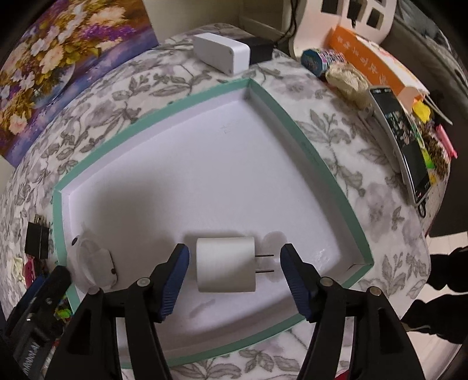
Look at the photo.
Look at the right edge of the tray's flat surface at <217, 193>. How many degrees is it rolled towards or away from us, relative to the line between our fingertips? 3° towards
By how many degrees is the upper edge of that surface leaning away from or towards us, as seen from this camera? 18° away
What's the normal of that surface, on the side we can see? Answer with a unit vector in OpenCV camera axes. (-0.04, -0.33, -0.94)
